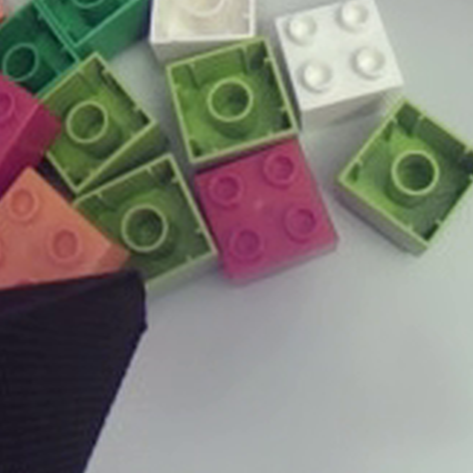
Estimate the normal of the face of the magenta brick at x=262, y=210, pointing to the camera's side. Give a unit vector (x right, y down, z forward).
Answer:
[-0.12, -0.18, -0.98]
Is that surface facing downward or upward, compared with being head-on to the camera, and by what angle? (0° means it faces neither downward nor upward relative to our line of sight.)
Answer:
Up by 13 degrees
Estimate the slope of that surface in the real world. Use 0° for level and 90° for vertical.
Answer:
1 degree
